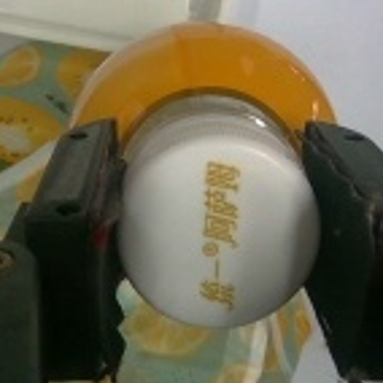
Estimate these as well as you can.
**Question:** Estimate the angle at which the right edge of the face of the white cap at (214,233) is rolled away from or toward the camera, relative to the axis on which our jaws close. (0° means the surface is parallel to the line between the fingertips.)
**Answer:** toward by 1 deg

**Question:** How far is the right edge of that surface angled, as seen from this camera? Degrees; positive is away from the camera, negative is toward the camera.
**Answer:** 5

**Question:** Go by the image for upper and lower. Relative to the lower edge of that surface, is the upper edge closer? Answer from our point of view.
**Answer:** yes

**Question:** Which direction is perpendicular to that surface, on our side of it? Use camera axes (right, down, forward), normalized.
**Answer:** x=0.04, y=0.26, z=-0.96

